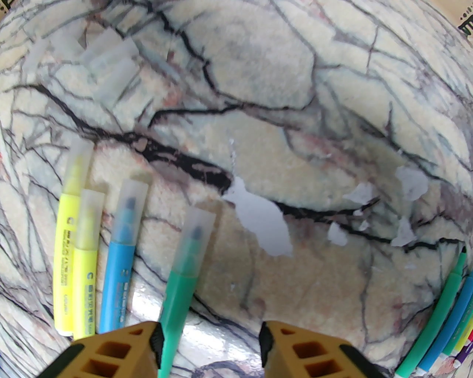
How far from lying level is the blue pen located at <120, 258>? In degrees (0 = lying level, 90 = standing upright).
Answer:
3°
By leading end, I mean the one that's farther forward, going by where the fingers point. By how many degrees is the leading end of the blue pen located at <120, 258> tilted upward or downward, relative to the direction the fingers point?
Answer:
upward by 54°
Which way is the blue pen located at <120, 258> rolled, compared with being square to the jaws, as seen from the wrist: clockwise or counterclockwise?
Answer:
clockwise
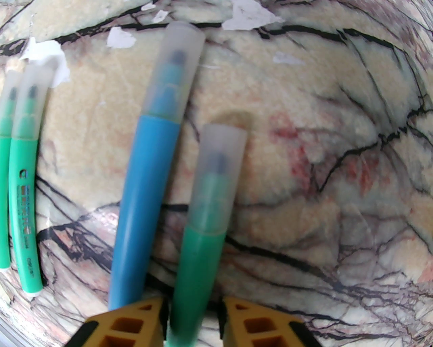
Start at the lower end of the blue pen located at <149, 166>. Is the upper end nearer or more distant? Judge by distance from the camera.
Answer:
nearer
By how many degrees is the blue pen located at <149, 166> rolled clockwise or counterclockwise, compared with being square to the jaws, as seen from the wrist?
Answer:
clockwise by 15°
